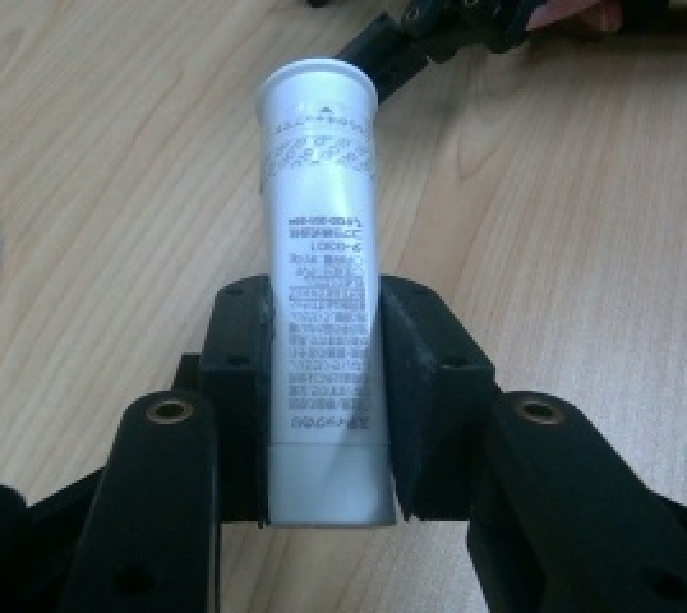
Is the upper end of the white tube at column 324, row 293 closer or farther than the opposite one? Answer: farther
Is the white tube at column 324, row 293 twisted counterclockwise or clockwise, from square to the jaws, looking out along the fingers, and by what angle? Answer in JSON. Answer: {"direction": "counterclockwise", "degrees": 1}
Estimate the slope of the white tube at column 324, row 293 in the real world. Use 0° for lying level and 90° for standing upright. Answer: 10°
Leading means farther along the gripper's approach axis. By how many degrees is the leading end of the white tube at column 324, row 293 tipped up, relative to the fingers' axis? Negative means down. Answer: 51
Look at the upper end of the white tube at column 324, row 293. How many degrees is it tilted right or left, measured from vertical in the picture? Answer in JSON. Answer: {"direction": "left", "degrees": 3}
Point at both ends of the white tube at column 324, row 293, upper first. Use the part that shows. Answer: column 311, row 59 and column 335, row 525
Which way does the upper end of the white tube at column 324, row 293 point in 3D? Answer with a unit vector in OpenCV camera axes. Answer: [-0.06, -0.93, 0.35]
